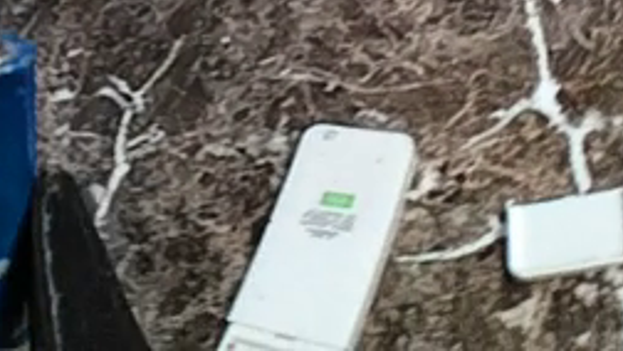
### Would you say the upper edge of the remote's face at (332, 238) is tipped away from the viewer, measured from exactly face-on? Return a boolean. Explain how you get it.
Normal (right, down, forward): (-0.23, -0.43, -0.88)
Result: True

